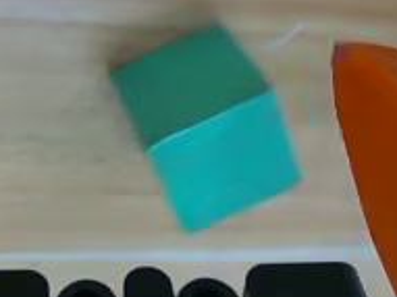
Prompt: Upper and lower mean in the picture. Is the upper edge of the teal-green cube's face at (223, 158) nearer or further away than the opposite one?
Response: Nearer.

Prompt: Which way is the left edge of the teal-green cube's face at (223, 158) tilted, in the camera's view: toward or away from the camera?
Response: Toward.

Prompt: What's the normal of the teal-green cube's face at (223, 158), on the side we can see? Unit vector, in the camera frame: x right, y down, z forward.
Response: (0.34, 0.58, -0.74)

